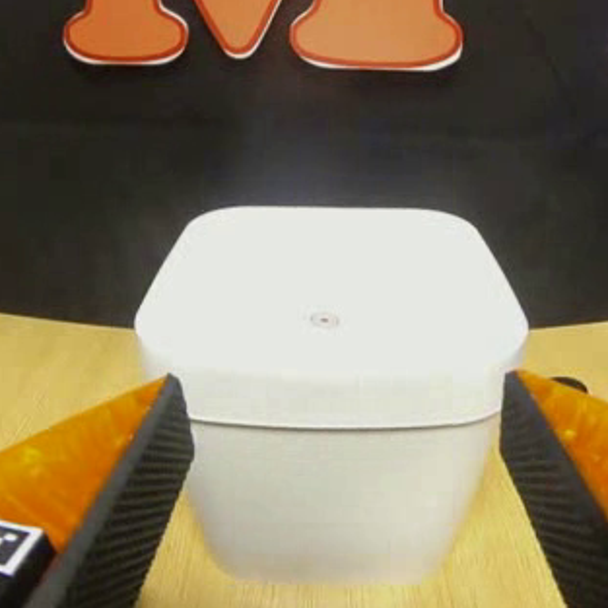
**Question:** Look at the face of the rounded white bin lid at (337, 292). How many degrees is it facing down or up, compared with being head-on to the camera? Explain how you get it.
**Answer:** Normal (right, down, forward): (0.01, -0.84, -0.55)
Result: up by 58 degrees

